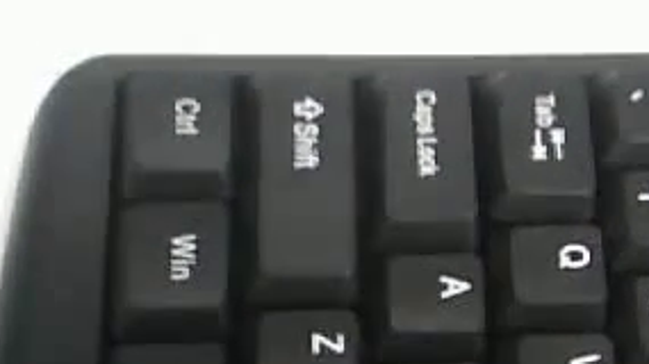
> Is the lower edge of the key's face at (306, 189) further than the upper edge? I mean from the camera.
no
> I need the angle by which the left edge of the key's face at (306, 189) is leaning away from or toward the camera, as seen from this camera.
5 deg away from the camera
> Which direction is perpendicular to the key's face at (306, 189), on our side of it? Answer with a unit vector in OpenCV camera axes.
(-0.06, -0.57, -0.82)
